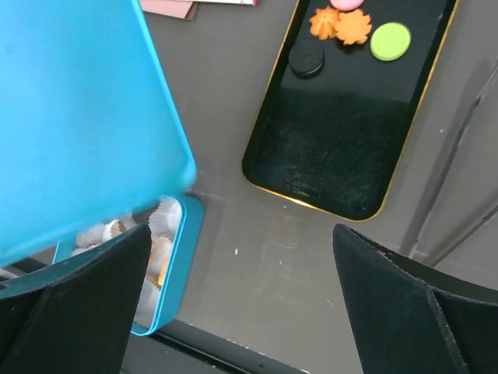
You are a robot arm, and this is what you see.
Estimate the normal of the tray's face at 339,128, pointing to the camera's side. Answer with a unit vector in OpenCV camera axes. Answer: [-0.28, -0.08, -0.96]
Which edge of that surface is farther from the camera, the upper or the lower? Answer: the upper edge
